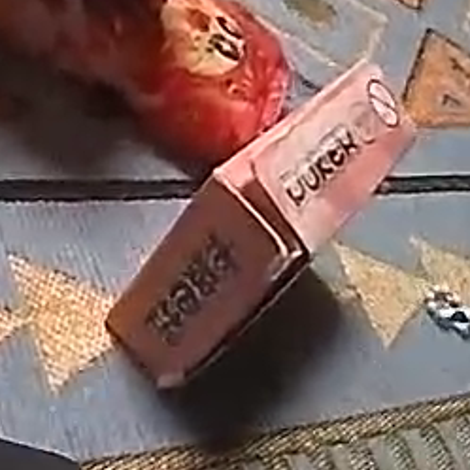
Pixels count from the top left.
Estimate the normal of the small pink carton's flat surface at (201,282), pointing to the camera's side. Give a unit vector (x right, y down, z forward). (-0.54, 0.35, -0.77)
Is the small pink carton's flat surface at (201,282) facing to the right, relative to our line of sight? nope
